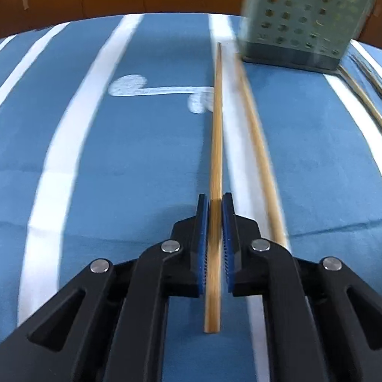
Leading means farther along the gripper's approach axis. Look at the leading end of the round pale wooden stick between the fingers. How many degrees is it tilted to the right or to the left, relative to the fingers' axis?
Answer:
Right by 1°
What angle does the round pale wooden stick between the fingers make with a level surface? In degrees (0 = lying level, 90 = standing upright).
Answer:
0°
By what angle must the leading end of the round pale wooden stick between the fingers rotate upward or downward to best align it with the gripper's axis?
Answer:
Turn it down by 36°
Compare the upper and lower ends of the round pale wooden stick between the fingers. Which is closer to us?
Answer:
Lower
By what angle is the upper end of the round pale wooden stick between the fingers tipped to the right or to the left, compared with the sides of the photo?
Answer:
Right by 1°
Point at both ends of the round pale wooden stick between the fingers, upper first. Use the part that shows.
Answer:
(218, 43) and (213, 332)
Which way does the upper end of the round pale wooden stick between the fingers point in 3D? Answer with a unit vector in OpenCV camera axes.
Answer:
(0.07, -0.89, 0.44)
